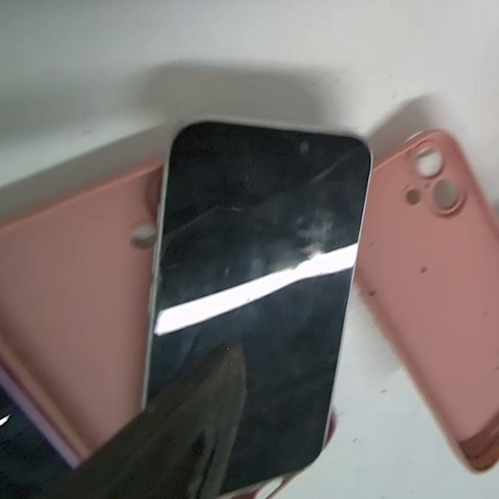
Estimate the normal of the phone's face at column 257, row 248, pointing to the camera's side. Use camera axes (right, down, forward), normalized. [0.12, 0.42, -0.90]
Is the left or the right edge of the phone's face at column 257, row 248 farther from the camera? The right edge
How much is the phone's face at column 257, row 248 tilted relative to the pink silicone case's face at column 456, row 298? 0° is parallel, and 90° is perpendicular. 17°
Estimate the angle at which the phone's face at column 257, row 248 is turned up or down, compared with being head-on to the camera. Down by 25°
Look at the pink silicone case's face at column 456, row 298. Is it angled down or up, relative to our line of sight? Down
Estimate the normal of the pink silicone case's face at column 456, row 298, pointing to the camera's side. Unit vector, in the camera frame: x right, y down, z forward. [-0.05, 0.19, -0.98]
